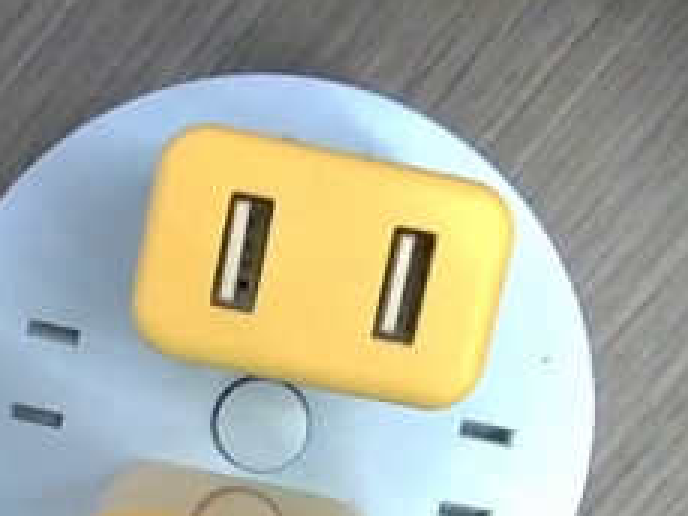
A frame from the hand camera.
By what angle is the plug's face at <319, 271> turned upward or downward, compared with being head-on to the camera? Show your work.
Normal (right, down, forward): [0.09, 0.02, -1.00]
Result: down by 2°
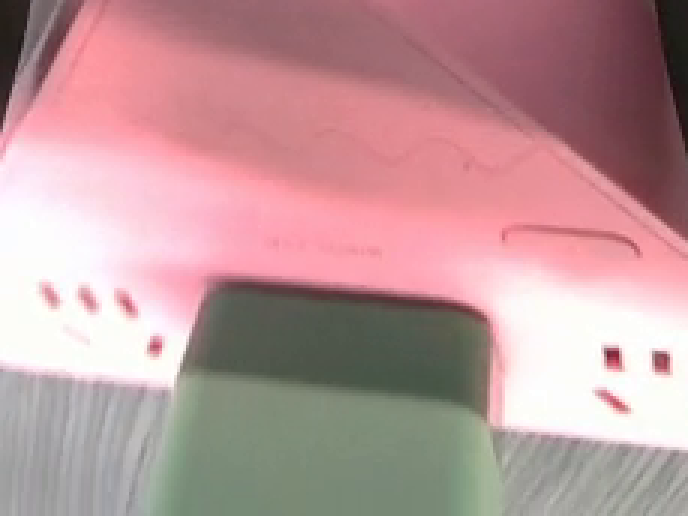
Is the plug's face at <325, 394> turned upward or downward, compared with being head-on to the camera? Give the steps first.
Normal (right, down, forward): [-0.08, -0.38, -0.92]
Result: up
